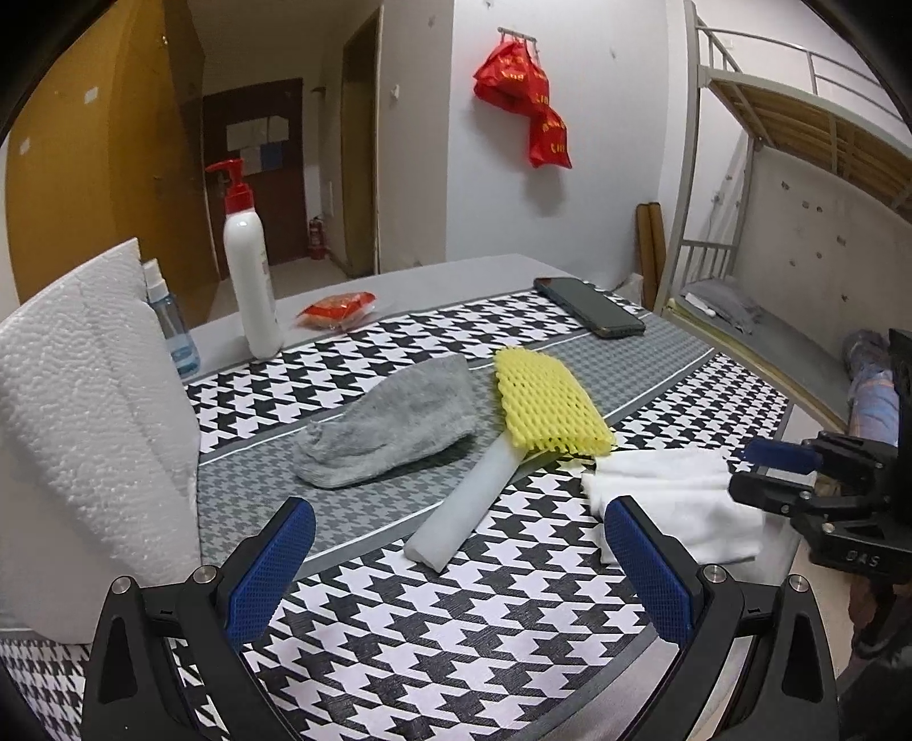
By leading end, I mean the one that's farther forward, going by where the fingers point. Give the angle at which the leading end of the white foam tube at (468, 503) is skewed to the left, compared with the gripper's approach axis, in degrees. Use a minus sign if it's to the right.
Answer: -37
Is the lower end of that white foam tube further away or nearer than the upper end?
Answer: Nearer
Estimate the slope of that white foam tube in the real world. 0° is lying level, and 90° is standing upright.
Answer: 1°
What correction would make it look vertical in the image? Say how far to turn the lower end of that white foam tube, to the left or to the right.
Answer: Turn it to the right by 39°
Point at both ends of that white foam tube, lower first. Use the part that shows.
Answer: (416, 565) and (518, 439)
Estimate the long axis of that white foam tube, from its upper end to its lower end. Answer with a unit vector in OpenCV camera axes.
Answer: [-0.57, 0.47, -0.68]
